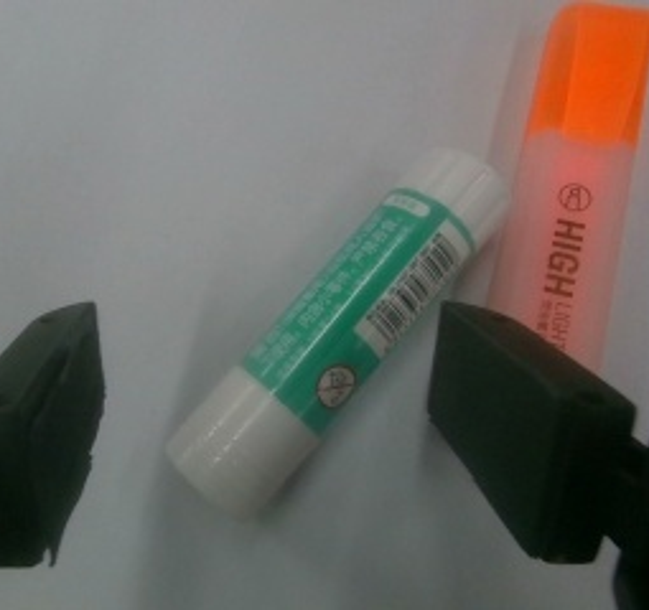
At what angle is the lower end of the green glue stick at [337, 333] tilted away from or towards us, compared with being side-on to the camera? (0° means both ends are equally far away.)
14 deg towards us
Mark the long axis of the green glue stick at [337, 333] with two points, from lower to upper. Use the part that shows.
[200, 492] and [483, 162]
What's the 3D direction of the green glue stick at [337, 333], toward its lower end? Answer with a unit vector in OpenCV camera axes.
[-0.63, 0.74, -0.23]
